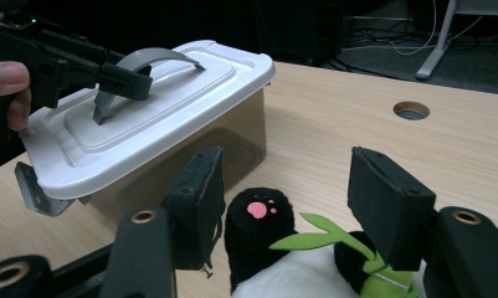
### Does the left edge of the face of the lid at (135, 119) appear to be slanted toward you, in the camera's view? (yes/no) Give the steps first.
Normal (right, down, forward): (-0.17, -0.72, -0.67)
Result: No

